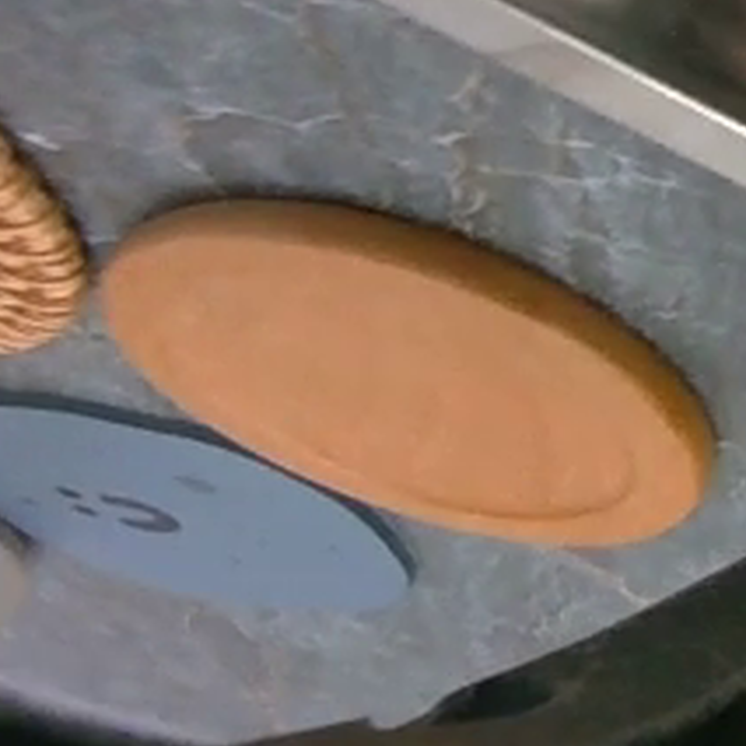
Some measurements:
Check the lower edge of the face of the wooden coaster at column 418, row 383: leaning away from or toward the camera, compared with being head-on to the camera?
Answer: Away
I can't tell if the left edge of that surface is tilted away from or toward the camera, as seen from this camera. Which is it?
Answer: Away
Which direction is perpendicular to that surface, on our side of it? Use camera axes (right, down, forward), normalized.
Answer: x=-0.43, y=0.81, z=-0.41
